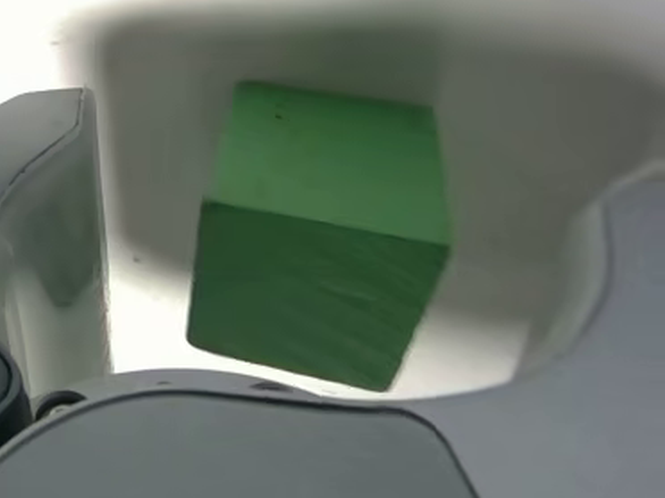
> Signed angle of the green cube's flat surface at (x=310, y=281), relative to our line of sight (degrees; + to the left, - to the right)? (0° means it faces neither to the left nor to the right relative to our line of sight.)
3
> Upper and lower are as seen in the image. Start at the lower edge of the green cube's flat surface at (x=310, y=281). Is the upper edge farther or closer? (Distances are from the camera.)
closer
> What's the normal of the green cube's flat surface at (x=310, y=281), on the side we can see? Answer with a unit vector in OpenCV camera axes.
[-0.01, 0.62, -0.79]
